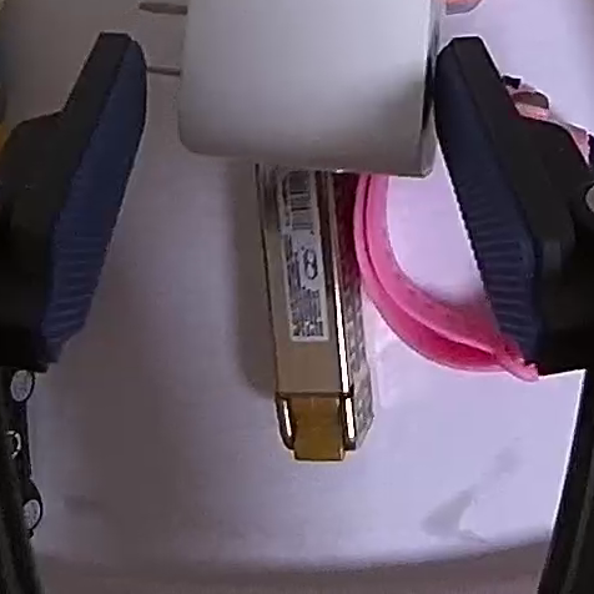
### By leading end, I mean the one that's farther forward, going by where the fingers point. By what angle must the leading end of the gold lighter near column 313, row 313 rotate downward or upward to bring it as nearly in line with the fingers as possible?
turn it downward by 57 degrees

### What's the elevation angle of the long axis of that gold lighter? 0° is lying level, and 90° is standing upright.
2 degrees

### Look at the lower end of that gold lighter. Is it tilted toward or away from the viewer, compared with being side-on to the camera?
away from the viewer

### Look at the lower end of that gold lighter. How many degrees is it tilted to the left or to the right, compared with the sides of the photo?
to the right by 5 degrees

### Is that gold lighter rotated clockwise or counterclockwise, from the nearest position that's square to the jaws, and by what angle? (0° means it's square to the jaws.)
counterclockwise by 5 degrees

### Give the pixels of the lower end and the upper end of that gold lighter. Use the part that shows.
column 325, row 461 and column 301, row 164

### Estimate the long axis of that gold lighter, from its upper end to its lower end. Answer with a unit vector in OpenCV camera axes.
(0.08, 0.96, 0.27)

